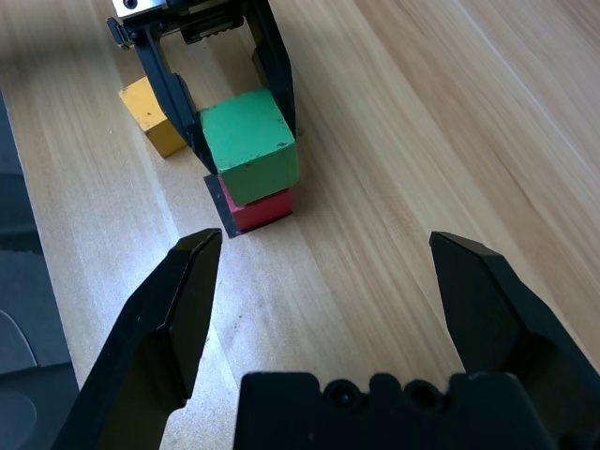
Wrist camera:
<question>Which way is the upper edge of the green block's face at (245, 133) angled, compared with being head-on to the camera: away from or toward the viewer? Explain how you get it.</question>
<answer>Normal (right, down, forward): (-0.05, -0.45, -0.89)
Result: away</answer>
